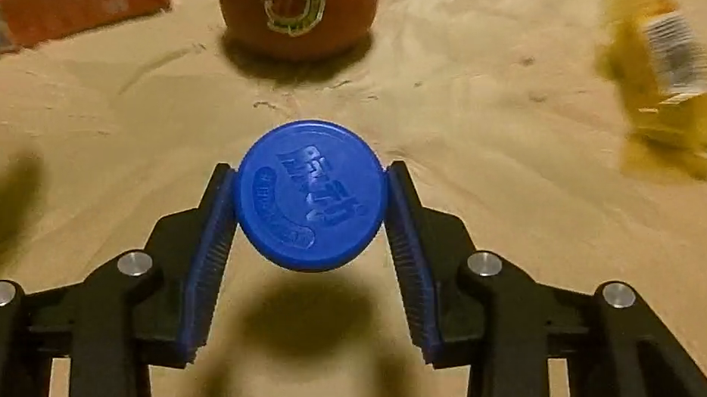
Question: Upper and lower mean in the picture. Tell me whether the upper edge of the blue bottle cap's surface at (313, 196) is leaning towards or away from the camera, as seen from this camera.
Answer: Away from the camera.

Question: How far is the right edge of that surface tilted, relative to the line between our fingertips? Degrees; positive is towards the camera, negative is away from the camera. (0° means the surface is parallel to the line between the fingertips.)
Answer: 2

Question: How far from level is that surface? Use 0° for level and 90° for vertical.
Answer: 11 degrees.

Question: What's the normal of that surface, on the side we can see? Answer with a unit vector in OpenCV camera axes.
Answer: (0.04, -0.36, -0.93)

